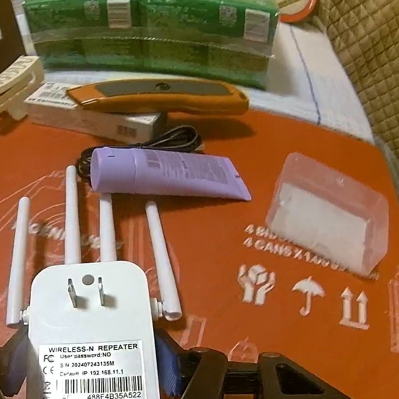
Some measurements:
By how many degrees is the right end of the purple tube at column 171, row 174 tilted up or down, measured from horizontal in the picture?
Down by 5°
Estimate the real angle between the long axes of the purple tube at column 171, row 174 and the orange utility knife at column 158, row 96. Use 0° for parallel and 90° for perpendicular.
13°
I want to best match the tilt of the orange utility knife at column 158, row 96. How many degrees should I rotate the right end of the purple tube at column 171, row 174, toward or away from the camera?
Turn it toward the camera by 12°
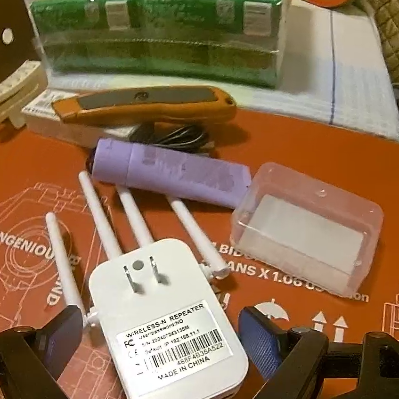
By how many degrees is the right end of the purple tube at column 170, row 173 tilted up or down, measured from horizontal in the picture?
Down by 12°
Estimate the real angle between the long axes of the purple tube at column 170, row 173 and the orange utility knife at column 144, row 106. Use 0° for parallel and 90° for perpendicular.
18°
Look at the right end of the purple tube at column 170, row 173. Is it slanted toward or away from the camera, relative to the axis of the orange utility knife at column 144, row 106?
Away from the camera
